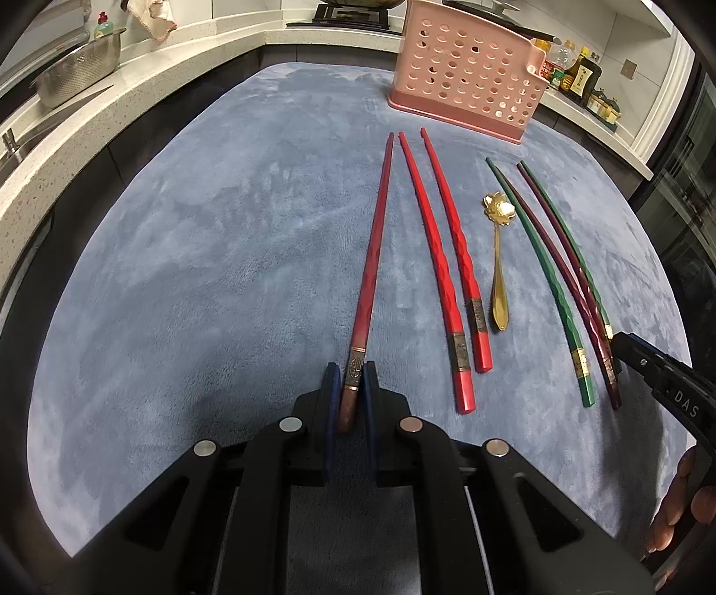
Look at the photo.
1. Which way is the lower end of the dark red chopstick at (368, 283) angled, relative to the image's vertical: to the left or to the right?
Left.
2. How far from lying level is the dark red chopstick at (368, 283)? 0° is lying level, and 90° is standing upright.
1°.
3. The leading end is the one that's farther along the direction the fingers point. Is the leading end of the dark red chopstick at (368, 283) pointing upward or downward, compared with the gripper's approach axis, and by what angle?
44° up.
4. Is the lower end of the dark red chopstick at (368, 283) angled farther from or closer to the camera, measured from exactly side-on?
Closer.
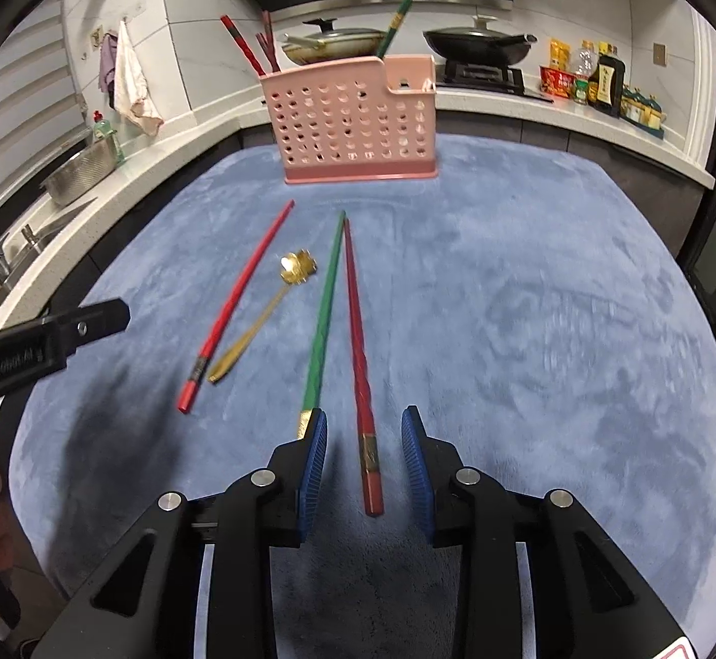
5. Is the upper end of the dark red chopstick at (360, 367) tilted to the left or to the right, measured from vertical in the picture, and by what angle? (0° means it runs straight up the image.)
5° left.
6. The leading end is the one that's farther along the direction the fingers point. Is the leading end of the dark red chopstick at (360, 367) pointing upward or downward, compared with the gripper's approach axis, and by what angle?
37° up.
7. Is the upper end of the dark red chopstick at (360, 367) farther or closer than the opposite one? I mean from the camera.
Farther.
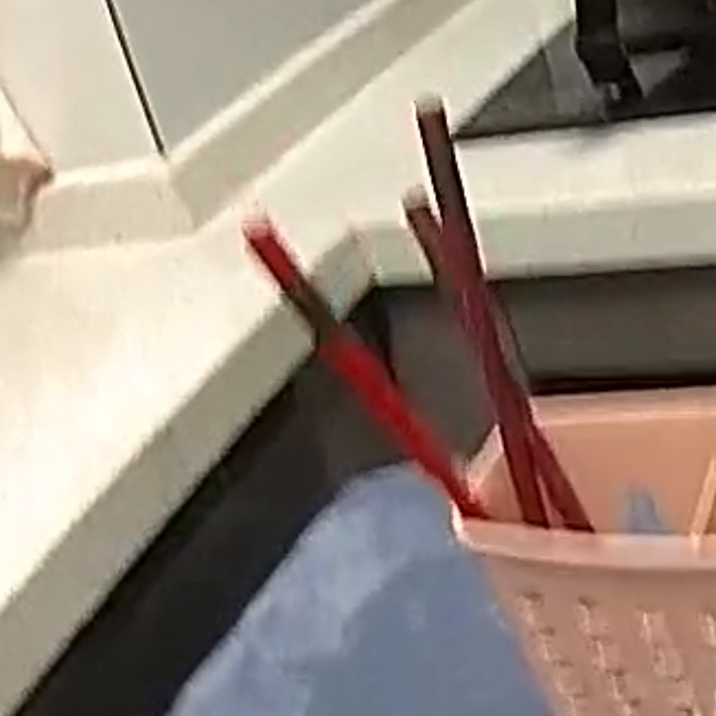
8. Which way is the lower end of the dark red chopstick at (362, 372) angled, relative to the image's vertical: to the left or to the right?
Right.
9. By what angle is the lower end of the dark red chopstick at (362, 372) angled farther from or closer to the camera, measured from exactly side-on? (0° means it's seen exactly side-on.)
20° farther.
